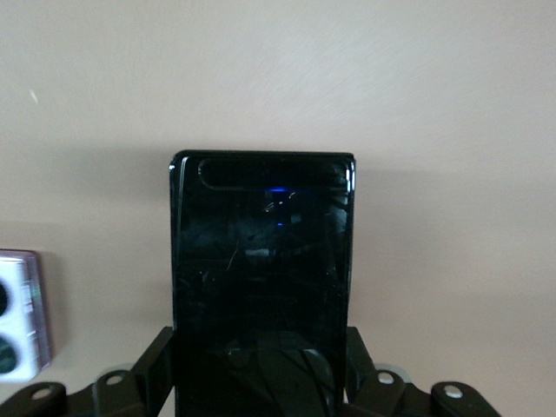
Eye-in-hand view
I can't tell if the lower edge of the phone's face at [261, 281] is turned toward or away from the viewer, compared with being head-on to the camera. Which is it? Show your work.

Normal (right, down, forward): (0.00, 0.11, -0.99)
Result: away

